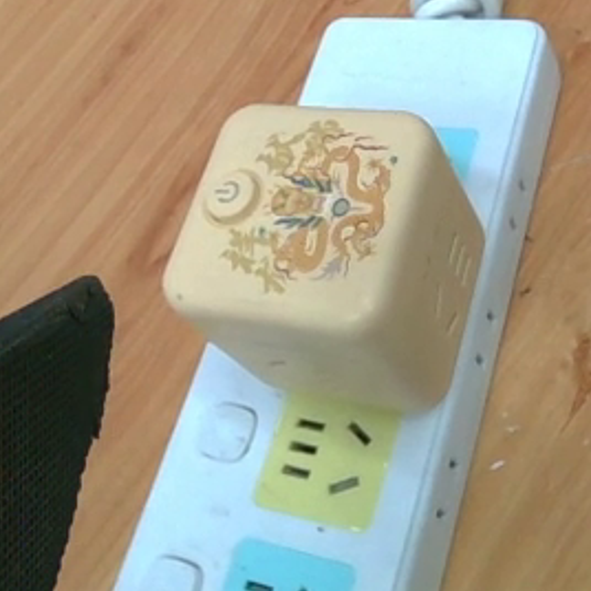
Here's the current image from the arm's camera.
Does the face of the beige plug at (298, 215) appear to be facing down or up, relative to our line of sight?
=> Up.
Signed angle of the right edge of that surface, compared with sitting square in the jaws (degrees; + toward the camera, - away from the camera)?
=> 18
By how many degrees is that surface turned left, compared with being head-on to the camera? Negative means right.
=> 26
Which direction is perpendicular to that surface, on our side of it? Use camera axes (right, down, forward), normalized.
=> [-0.39, -0.39, -0.83]
